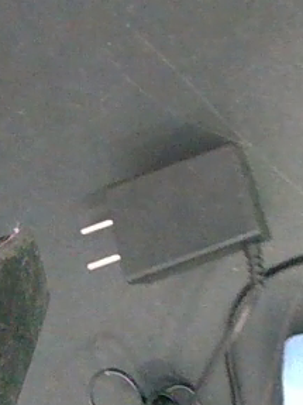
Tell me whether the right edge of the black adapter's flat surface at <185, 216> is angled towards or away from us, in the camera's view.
towards
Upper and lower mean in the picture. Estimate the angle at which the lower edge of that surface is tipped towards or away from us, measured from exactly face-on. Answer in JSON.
{"direction": "towards", "degrees": 2}
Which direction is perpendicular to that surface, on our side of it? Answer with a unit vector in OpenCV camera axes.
[-0.33, -0.06, -0.94]
